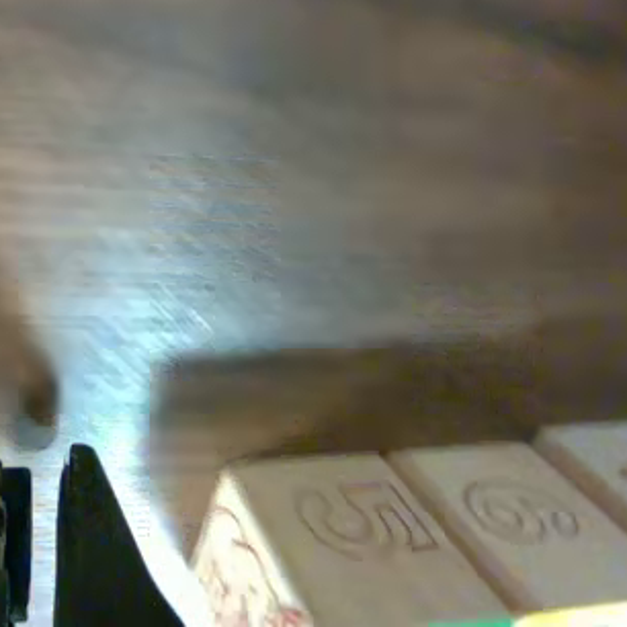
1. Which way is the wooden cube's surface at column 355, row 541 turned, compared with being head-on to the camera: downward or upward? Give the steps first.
Normal (right, down, forward): x=0.28, y=-0.82, z=-0.51
Result: up
